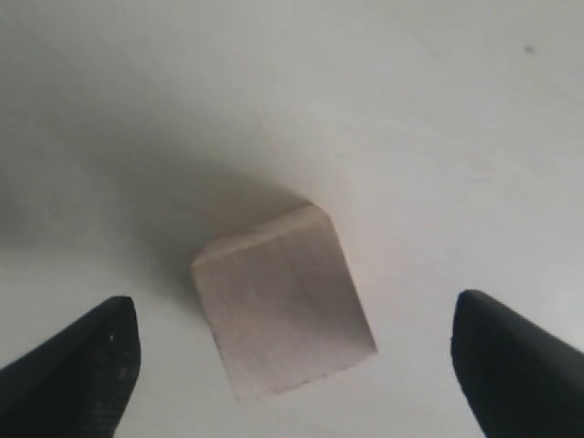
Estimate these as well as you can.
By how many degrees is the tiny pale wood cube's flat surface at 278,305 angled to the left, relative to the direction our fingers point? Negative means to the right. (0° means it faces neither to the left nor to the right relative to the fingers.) 0
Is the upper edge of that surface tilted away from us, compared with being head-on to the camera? no
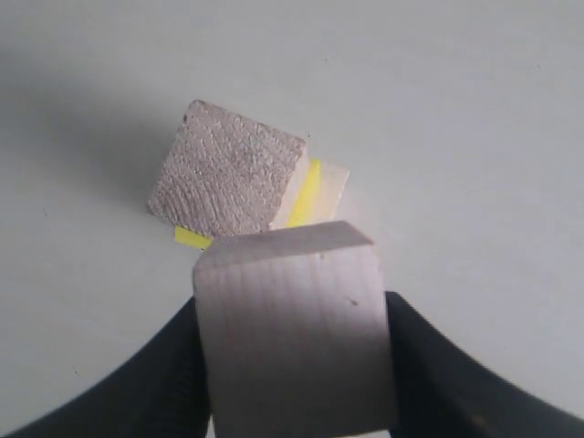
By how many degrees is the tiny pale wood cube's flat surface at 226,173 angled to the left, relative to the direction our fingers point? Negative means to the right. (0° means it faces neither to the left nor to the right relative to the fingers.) 8
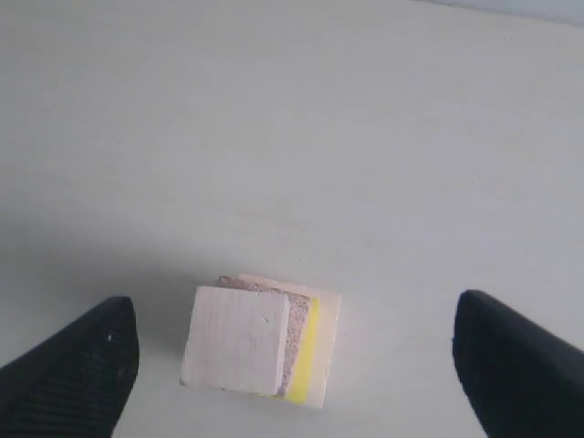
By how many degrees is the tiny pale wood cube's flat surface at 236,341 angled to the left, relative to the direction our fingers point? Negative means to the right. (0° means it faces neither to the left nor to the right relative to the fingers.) 6
